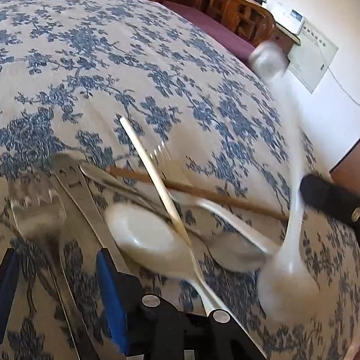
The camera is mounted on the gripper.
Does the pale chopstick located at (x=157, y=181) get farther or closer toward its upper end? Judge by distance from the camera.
farther
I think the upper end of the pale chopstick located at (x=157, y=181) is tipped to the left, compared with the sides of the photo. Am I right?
yep
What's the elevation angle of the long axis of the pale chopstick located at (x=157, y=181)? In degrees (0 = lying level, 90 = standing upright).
3 deg
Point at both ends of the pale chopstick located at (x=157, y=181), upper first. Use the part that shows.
(x=121, y=117) and (x=188, y=248)
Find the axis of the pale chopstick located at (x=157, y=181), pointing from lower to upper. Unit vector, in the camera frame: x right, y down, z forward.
[-0.46, -0.80, 0.39]
